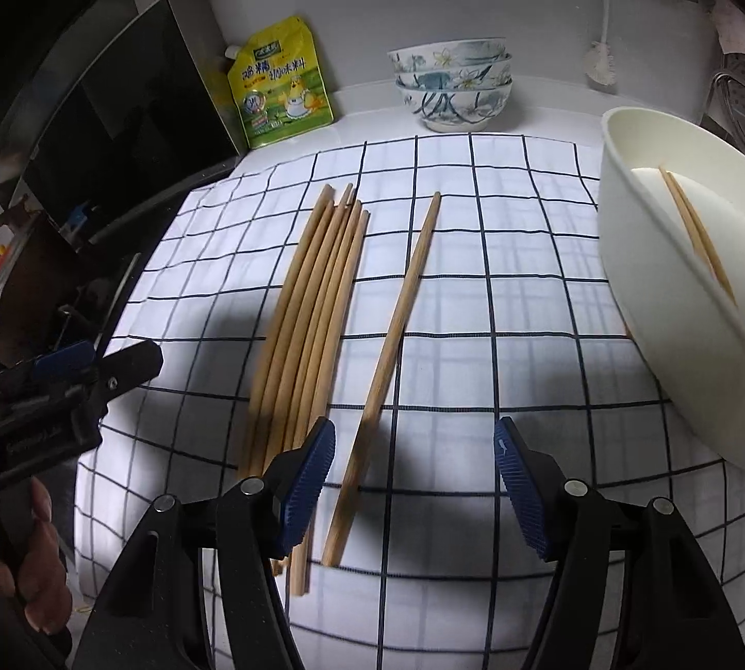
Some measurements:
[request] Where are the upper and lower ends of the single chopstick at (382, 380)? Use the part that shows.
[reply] (440, 192) and (330, 567)
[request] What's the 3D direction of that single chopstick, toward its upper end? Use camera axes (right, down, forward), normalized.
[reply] (0.29, -0.86, 0.42)
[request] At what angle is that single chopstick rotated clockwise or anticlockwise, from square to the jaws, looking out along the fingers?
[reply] 17° clockwise
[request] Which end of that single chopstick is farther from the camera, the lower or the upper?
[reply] The upper end
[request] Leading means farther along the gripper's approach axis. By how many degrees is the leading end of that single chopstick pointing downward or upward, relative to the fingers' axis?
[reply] 50° upward
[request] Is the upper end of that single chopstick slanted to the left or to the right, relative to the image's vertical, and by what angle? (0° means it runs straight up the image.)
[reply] 16° to the right
